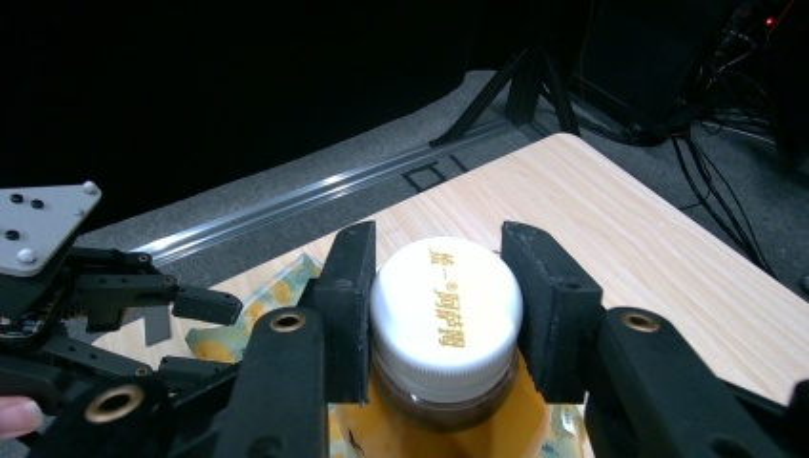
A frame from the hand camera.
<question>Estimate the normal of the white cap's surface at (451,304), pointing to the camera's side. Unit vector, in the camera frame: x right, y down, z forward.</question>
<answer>(0.00, -0.69, -0.73)</answer>
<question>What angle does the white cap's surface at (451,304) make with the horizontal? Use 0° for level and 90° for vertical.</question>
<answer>4°</answer>
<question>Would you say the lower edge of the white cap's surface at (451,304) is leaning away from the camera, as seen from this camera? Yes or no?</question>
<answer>No</answer>
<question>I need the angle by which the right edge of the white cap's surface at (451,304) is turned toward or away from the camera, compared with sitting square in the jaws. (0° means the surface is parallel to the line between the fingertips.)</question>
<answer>1° toward the camera</answer>
